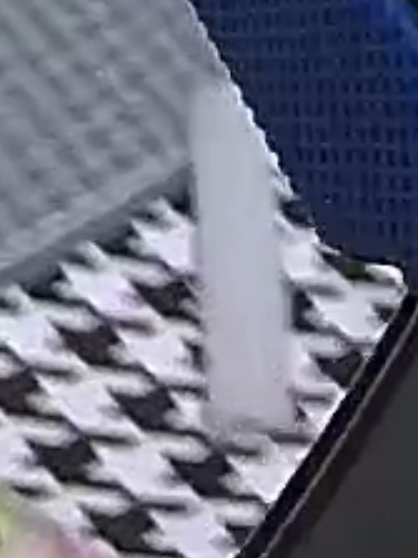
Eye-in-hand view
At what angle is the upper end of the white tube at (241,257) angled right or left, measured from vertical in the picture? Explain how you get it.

Ends: upper (215,75); lower (259,438)
Result: Left by 7 degrees.

